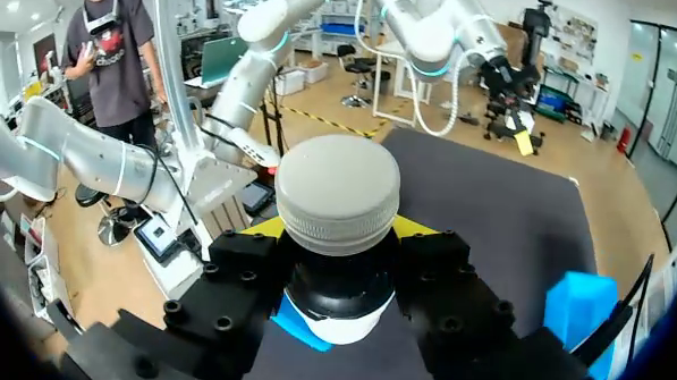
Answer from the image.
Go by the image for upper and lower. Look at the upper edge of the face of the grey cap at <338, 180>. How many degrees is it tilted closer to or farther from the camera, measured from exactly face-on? 38 deg farther
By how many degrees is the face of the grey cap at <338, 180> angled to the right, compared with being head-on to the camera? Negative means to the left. -2
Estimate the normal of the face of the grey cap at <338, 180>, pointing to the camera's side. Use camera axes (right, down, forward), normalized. (-0.02, -0.58, -0.81)
